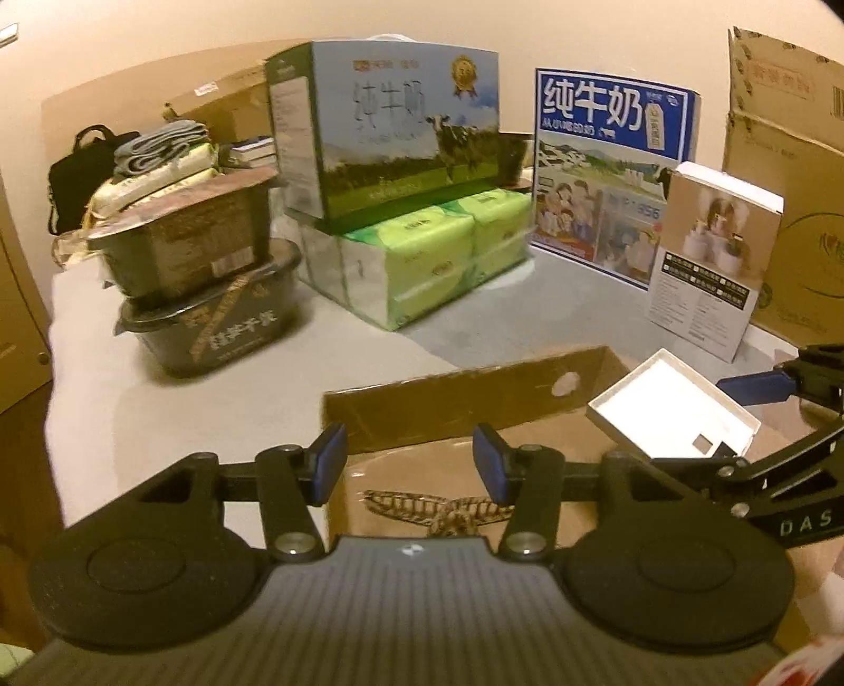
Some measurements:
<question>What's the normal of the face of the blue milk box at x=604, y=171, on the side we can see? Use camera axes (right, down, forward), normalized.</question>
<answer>[-0.72, 0.43, -0.55]</answer>
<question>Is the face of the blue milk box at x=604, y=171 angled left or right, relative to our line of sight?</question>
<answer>Left</answer>
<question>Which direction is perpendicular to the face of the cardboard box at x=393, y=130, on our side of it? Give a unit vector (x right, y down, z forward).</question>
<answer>[0.67, 0.42, -0.61]</answer>
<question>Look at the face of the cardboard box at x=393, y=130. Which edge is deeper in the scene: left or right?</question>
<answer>The right edge</answer>
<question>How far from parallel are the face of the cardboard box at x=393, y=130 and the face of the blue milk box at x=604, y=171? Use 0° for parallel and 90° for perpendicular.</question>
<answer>88 degrees</answer>
